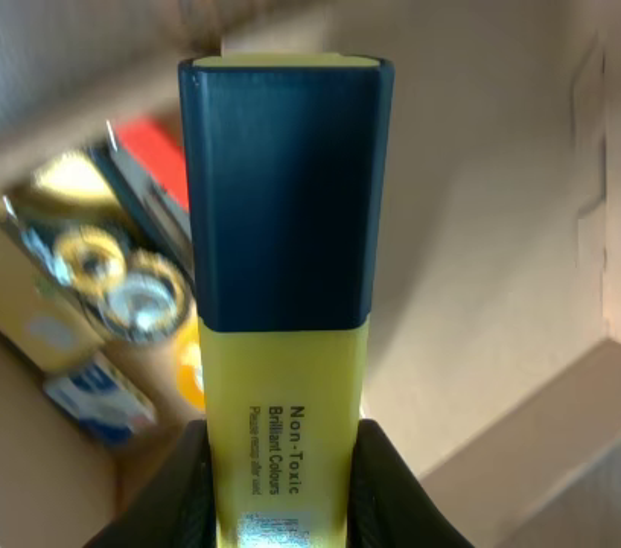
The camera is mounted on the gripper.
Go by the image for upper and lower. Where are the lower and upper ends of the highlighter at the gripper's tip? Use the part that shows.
<277, 547> and <292, 53>
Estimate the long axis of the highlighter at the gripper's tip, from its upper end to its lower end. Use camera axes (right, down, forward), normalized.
(-0.05, 0.91, 0.42)
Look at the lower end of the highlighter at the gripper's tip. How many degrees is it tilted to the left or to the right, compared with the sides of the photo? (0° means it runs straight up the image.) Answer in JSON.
{"direction": "left", "degrees": 2}
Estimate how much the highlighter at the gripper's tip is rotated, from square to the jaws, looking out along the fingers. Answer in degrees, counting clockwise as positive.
1
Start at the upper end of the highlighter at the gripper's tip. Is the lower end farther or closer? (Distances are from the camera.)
farther
